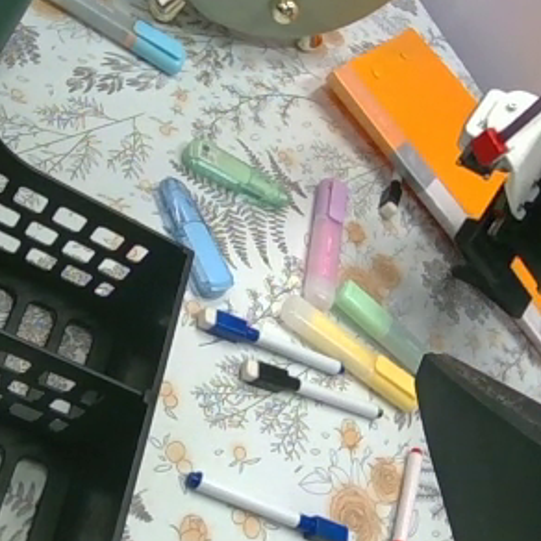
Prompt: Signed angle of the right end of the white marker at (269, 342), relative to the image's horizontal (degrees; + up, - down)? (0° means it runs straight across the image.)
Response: -21

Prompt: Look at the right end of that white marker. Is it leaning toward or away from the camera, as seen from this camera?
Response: Away

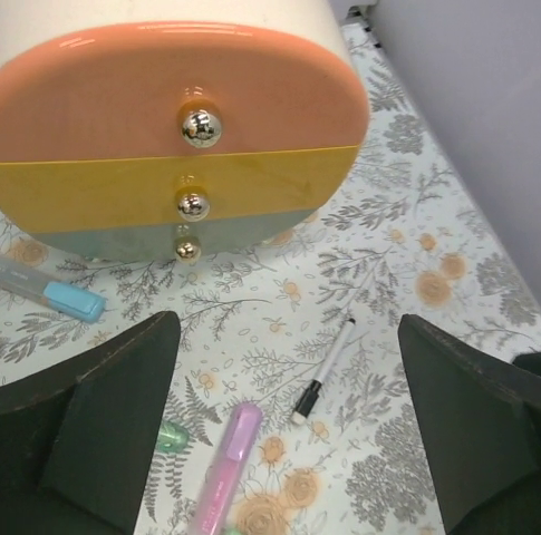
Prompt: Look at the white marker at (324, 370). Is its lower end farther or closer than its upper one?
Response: Closer

